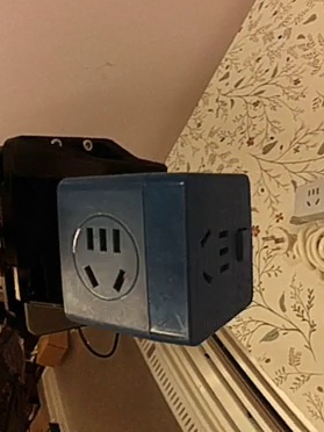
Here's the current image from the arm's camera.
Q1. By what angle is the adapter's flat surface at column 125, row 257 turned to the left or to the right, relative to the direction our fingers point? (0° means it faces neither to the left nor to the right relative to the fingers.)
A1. 32 degrees left.

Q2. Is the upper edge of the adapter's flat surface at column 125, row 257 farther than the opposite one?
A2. No.

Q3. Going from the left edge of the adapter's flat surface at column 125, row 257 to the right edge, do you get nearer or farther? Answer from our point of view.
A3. Nearer.

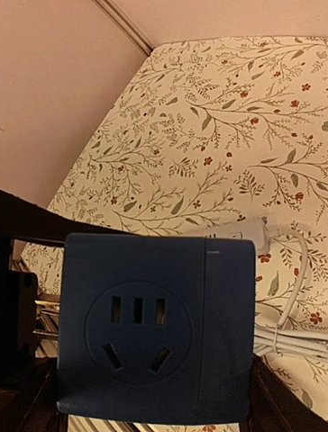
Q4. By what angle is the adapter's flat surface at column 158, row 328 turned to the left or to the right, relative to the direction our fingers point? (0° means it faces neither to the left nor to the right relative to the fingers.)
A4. 3 degrees left.

